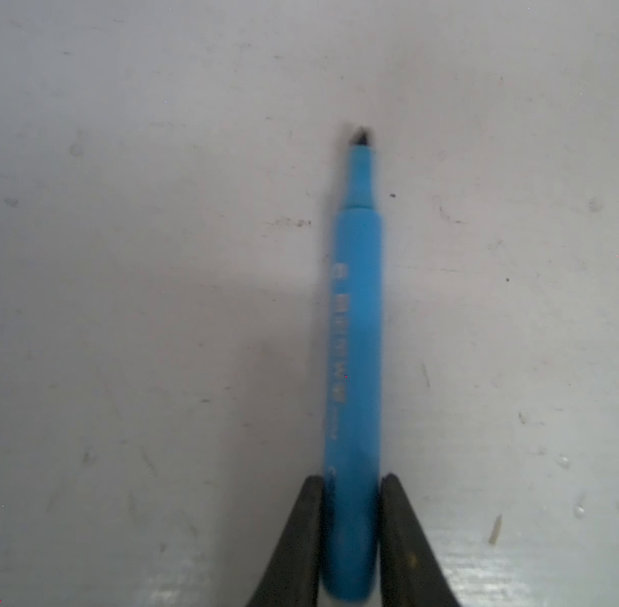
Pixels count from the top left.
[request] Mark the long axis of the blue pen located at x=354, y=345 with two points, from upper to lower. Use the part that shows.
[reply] x=358, y=129 and x=349, y=601
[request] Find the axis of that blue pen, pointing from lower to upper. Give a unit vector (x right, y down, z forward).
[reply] [0.04, -0.99, 0.16]
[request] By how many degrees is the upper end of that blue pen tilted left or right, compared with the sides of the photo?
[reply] 1 deg right
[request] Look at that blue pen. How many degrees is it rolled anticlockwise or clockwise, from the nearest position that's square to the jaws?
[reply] 2 deg clockwise
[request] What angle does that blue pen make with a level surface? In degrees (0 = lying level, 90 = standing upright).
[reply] 4 deg
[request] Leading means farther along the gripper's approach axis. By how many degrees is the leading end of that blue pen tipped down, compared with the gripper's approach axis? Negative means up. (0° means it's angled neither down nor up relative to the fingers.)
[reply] -53
